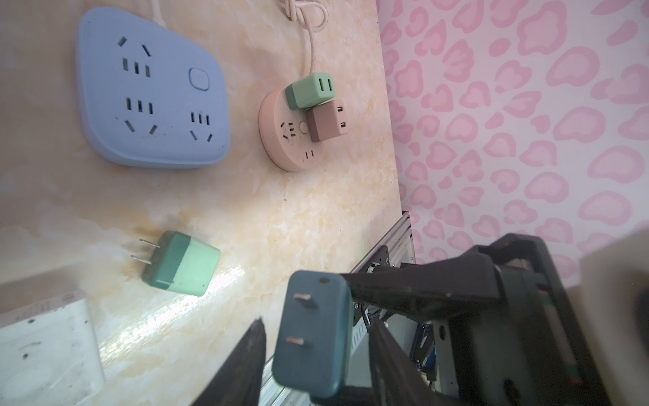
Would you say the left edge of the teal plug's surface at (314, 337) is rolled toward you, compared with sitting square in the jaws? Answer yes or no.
No.
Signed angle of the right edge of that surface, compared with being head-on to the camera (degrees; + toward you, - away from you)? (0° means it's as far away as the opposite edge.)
13
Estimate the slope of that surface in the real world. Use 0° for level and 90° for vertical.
68°.
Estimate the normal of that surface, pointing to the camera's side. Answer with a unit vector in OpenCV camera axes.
(-0.18, -0.54, -0.82)
